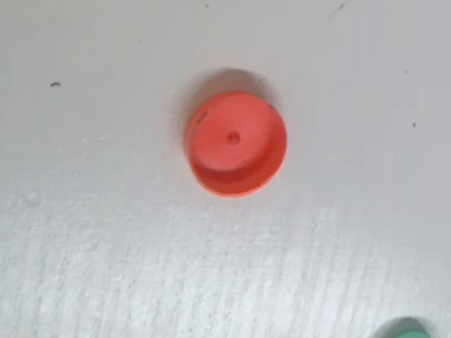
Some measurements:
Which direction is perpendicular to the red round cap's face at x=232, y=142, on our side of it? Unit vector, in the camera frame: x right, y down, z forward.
(0.27, 0.33, -0.90)
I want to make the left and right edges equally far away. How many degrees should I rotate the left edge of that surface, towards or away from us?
Turn it 17° away from us.
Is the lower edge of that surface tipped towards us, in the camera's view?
No.
